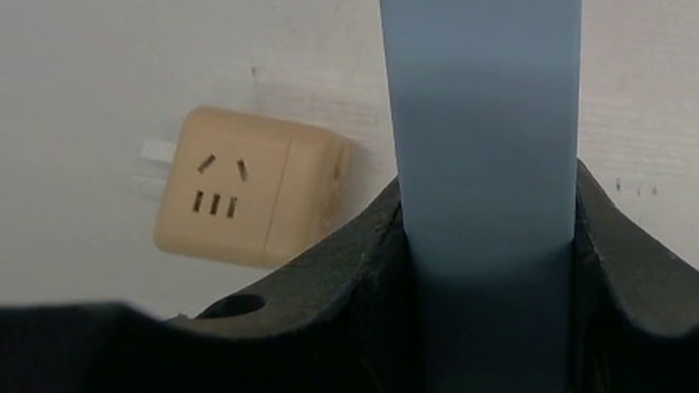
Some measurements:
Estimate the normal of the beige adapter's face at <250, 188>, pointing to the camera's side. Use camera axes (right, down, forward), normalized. (-0.15, 0.01, -0.99)
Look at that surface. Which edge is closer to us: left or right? The right edge.
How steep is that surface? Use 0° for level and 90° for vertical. 1°.
